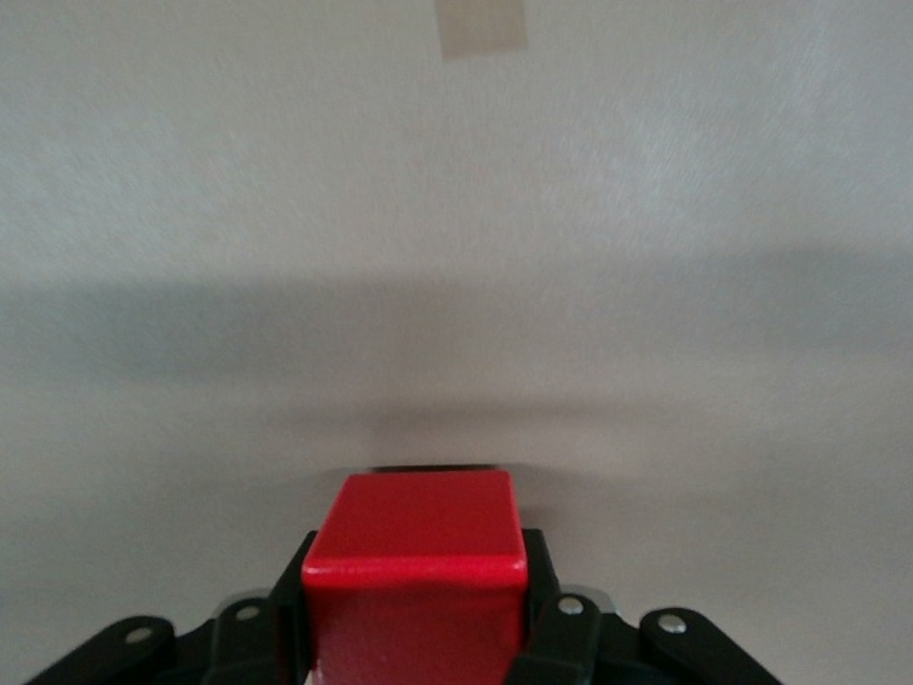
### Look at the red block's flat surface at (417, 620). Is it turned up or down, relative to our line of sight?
down

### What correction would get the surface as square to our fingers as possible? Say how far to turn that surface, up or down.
turn it up by 7 degrees

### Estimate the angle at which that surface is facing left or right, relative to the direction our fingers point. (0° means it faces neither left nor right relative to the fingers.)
0 degrees

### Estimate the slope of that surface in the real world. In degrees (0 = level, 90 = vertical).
2 degrees

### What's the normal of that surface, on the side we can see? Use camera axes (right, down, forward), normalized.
x=-0.01, y=0.19, z=-0.98

